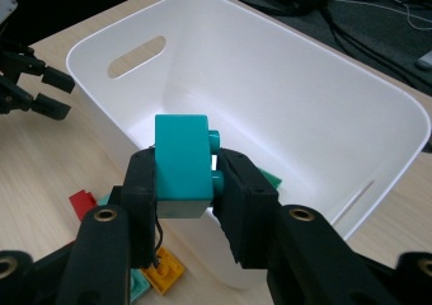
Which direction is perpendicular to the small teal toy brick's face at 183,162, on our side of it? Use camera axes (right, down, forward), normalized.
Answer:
[0.17, -0.39, -0.91]
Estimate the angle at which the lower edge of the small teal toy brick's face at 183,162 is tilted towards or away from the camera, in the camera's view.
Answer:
21° towards
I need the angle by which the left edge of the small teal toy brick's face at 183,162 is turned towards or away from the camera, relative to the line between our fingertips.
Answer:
1° away
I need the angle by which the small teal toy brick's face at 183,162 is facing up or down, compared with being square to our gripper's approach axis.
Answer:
41° up
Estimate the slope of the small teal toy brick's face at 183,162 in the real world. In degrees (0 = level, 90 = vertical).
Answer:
11°
